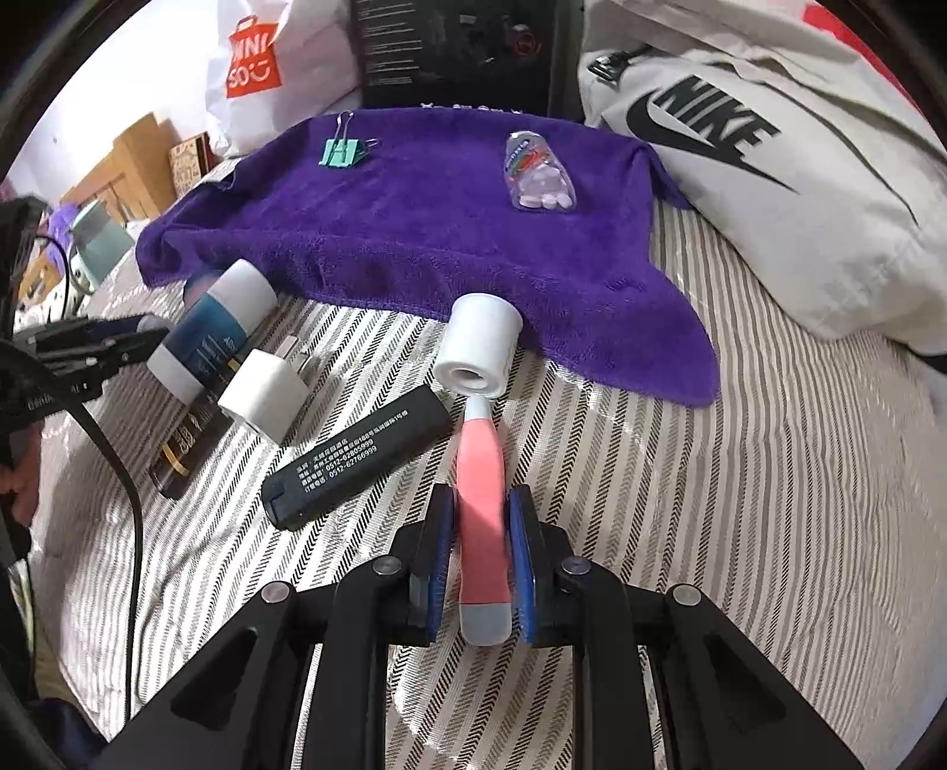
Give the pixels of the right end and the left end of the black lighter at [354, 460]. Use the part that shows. [444, 405] and [266, 516]
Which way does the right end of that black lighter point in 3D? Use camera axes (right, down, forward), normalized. (0.82, -0.50, 0.29)
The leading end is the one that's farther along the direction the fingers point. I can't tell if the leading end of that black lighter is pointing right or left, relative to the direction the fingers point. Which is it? right
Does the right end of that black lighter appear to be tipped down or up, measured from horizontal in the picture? up
